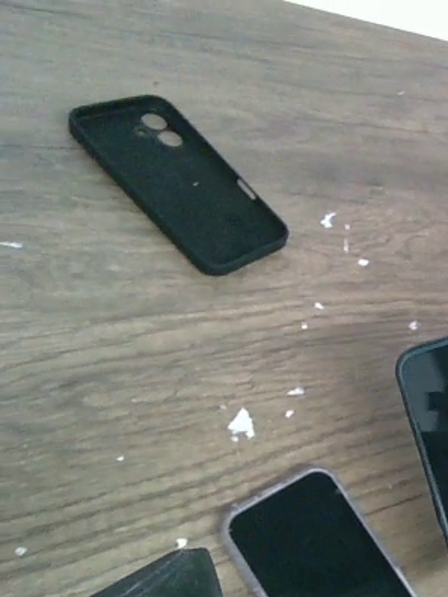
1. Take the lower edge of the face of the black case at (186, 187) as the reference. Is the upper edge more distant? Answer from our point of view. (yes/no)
yes
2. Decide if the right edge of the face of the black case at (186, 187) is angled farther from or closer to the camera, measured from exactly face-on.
farther
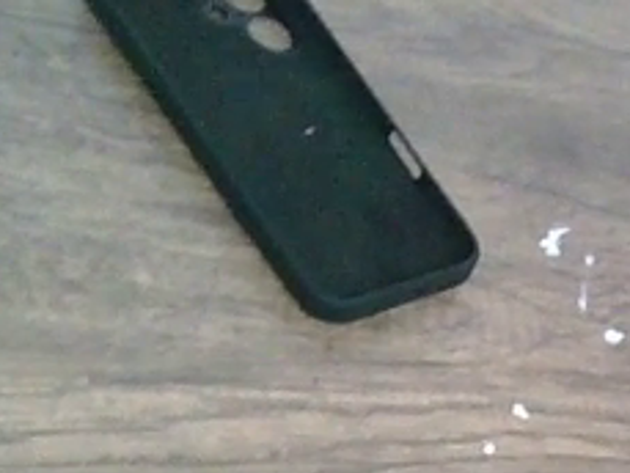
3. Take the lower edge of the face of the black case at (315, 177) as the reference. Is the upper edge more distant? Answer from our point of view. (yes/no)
yes
